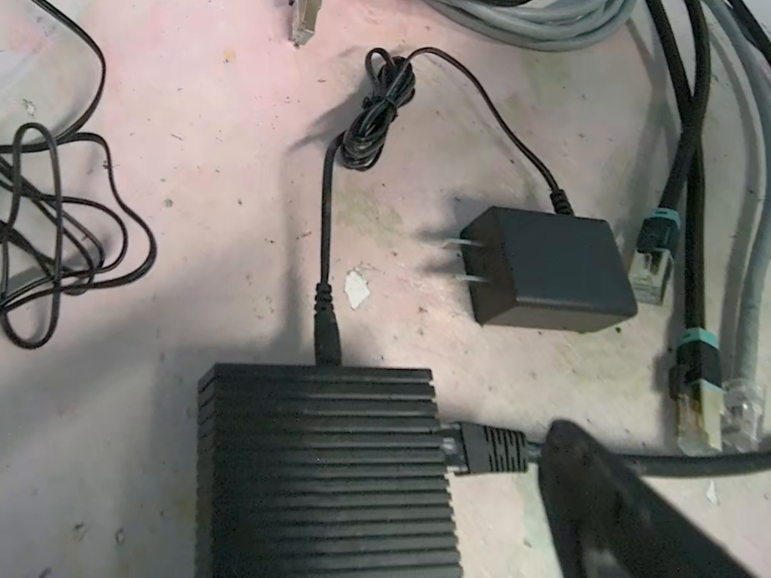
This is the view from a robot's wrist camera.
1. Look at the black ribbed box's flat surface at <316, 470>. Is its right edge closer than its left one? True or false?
false
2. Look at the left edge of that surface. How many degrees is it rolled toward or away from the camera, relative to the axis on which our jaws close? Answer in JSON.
{"direction": "toward", "degrees": 12}
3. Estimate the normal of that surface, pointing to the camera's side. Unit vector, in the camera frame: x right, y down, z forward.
x=0.41, y=-0.29, z=-0.87
